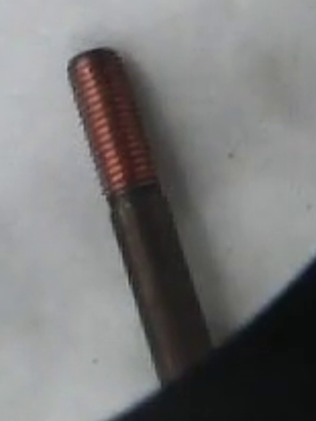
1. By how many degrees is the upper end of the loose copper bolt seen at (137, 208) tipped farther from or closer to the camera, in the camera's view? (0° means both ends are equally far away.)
7° farther
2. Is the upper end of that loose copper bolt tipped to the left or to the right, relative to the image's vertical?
left
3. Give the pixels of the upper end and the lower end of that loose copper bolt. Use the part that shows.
(92, 49) and (185, 374)
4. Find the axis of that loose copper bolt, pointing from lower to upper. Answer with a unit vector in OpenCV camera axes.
x=-0.31, y=-0.94, z=0.12
